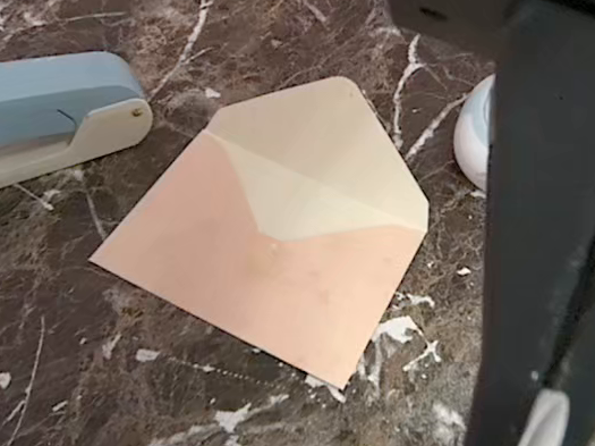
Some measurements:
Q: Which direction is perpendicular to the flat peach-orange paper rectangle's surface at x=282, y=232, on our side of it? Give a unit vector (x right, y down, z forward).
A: x=0.00, y=-0.62, z=-0.78
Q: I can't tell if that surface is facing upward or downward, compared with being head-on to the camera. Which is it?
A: Up
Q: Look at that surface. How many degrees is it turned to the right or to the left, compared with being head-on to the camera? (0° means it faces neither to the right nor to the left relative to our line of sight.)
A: Left by 1 degree
